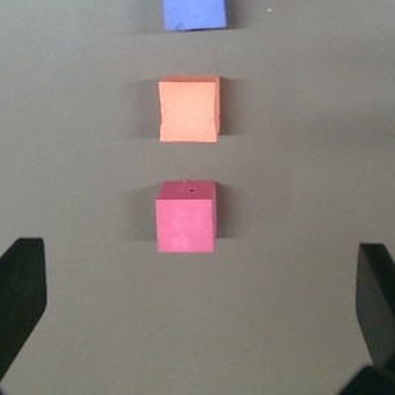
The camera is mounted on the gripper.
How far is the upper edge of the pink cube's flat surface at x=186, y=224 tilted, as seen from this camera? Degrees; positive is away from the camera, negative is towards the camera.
-22

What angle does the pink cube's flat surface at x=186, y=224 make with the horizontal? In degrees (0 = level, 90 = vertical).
2°

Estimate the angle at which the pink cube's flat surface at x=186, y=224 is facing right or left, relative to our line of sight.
9° left

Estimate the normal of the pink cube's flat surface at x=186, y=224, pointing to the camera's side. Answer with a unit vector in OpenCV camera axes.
x=-0.12, y=0.32, z=-0.94

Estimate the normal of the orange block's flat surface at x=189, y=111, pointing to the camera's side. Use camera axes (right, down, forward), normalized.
x=-0.13, y=0.33, z=-0.93

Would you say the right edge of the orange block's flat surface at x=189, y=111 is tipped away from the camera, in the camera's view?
nope

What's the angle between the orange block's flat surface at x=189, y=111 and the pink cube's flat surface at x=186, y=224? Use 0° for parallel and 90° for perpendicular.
1°

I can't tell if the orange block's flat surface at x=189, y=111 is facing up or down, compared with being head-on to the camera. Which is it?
down

